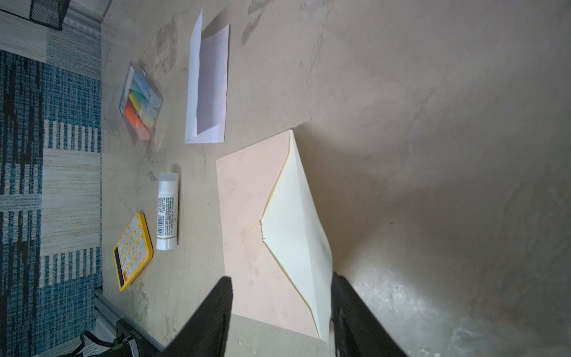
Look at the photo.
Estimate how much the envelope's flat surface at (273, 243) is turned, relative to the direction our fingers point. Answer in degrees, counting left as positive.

40

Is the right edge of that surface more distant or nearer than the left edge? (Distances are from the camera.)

Nearer.

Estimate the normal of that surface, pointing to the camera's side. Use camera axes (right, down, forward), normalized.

(-0.58, -0.01, -0.82)

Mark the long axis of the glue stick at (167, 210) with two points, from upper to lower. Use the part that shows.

(169, 172) and (166, 250)

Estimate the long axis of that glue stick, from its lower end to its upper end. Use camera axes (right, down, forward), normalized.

(0.03, -1.00, 0.00)

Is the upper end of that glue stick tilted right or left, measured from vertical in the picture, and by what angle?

2 degrees right.

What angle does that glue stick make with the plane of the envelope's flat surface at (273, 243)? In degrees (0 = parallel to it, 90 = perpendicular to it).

1 degree.

